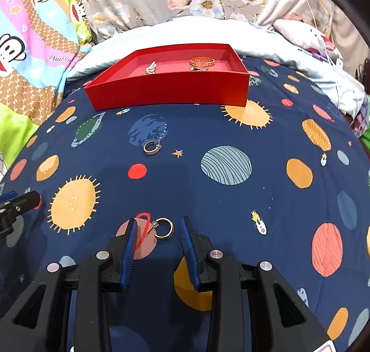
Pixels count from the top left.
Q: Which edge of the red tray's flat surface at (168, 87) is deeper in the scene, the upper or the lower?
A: lower
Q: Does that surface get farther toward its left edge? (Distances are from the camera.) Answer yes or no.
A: yes
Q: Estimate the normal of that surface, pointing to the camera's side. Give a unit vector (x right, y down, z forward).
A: x=-0.15, y=0.82, z=-0.55
